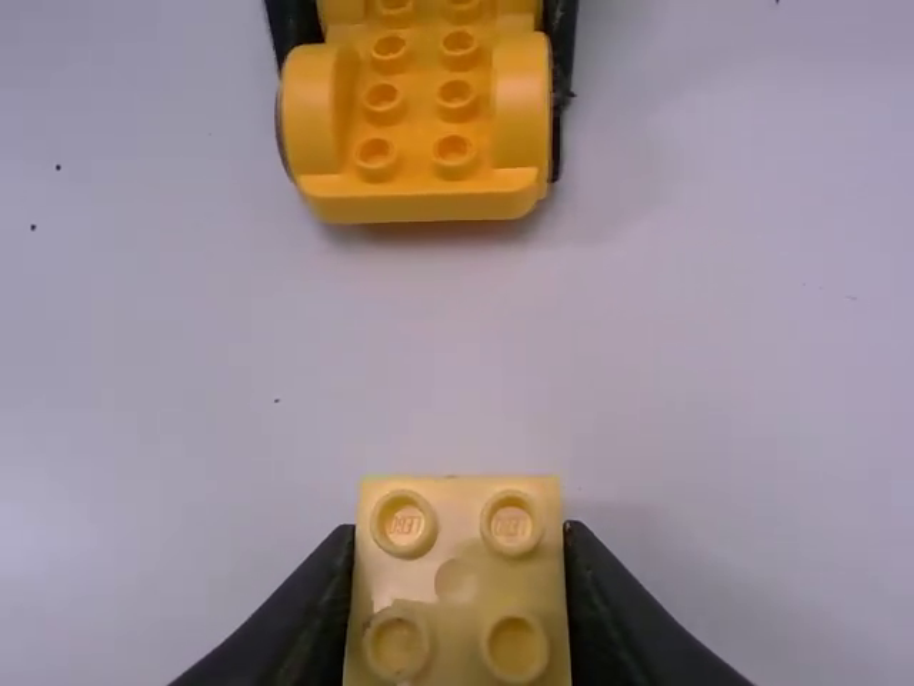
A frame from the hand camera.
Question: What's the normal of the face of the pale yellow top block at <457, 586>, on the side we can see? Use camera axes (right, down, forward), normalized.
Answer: (-0.03, -0.37, -0.93)

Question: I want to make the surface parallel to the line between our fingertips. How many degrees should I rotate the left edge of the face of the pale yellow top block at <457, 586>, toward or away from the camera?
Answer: 0°.

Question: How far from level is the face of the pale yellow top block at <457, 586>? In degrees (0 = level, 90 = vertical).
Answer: 6°.

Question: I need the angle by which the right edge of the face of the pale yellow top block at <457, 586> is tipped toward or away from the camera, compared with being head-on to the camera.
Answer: Toward by 1°.

